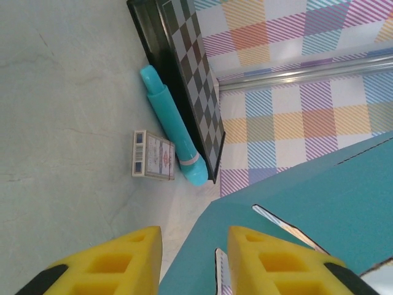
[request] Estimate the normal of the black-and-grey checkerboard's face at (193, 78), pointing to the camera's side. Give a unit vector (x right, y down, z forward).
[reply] (0.94, -0.07, -0.33)
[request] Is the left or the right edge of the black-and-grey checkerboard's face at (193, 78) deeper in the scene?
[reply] the right edge
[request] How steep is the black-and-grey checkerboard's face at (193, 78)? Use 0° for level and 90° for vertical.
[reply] 0°
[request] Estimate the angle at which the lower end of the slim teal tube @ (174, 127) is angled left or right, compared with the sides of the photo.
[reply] right by 26°
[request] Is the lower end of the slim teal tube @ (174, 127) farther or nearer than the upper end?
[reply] farther
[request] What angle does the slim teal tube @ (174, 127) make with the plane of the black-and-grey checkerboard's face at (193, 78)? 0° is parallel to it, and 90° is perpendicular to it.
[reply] 4°
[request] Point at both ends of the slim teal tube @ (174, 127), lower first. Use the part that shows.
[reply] (202, 184) and (145, 66)
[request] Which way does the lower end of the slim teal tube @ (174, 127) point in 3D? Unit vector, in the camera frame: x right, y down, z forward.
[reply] (0.33, 0.74, 0.59)
